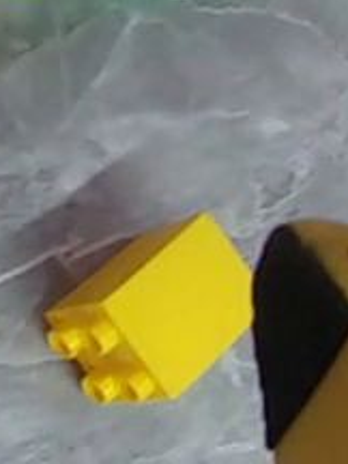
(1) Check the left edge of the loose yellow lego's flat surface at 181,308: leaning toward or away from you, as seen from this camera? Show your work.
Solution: Normal (right, down, forward): [0.55, -0.17, -0.82]
Result: toward me
